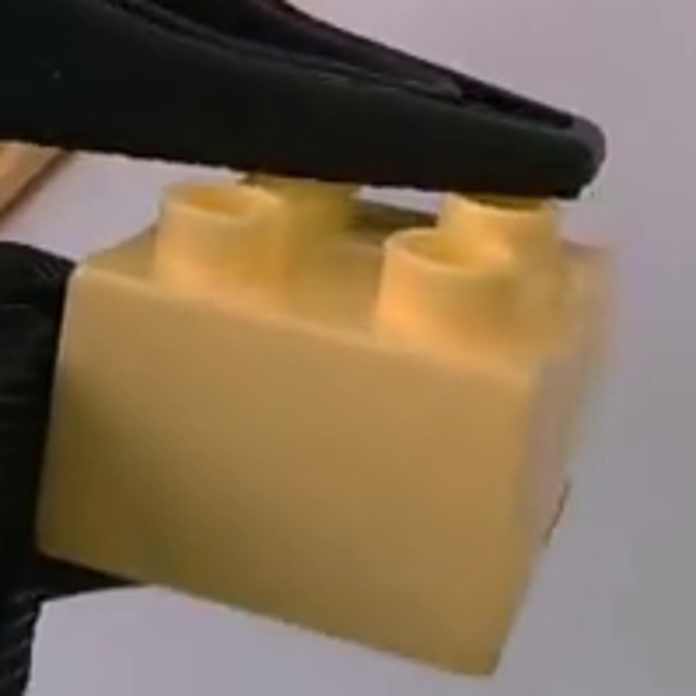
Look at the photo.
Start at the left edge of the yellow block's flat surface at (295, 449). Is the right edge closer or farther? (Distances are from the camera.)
closer

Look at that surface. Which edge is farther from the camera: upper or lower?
lower

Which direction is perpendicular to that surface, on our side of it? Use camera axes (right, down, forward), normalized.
(-0.17, 0.30, -0.94)

